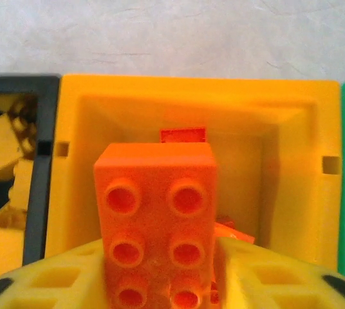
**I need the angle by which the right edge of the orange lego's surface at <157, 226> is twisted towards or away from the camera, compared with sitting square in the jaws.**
0 degrees

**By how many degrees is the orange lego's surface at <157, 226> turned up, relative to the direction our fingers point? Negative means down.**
8

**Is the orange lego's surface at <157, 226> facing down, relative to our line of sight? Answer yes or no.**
Yes

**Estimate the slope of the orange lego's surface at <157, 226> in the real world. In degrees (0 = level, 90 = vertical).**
25 degrees

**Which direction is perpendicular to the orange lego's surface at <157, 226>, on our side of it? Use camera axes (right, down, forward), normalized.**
x=0.03, y=0.31, z=-0.95

